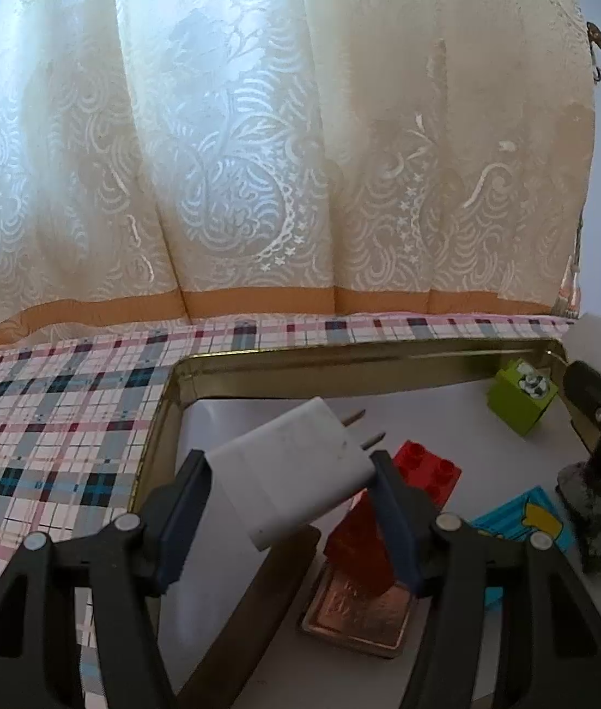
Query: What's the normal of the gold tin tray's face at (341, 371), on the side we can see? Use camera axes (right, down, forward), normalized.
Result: (0.14, 0.45, -0.88)
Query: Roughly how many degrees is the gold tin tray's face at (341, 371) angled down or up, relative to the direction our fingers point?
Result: Down by 15 degrees.
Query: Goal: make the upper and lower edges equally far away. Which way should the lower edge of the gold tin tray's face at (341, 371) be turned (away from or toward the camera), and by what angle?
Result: Turn it toward the camera by 31 degrees.
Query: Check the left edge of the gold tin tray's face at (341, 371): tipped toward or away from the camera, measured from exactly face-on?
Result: Toward.
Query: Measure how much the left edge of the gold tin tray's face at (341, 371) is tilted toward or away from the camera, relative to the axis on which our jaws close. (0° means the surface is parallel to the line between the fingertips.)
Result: Toward by 6 degrees.
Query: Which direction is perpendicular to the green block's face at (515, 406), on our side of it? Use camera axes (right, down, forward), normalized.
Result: (-0.85, 0.33, -0.40)
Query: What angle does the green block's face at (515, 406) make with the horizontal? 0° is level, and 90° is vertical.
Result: 89 degrees.
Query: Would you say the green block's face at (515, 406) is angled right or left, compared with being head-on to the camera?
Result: Left.
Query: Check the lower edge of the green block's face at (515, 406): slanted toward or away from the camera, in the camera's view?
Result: Away.
